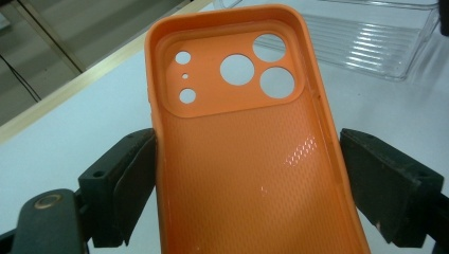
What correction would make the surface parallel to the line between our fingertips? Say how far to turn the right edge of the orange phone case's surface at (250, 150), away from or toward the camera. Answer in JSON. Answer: {"turn": "away", "degrees": 1}
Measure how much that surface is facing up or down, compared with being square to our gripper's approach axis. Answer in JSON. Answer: {"direction": "up", "degrees": 32}
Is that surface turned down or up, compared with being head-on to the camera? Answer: Up
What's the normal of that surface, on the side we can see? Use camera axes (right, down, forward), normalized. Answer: [-0.02, -0.25, -0.97]
